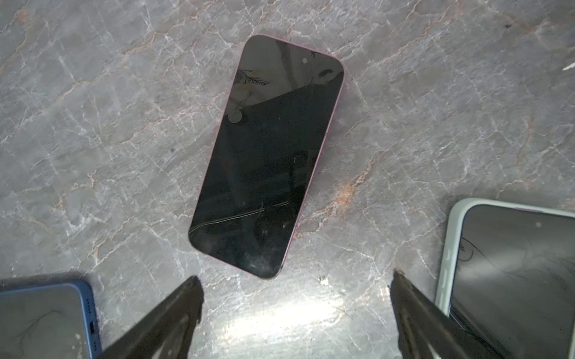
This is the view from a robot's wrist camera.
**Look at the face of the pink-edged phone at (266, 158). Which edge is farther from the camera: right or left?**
the left edge

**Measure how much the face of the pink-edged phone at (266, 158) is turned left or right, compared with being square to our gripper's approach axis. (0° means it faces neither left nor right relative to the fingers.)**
7° left

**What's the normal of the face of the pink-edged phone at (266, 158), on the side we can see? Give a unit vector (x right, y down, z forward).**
(-0.14, 0.06, -0.99)

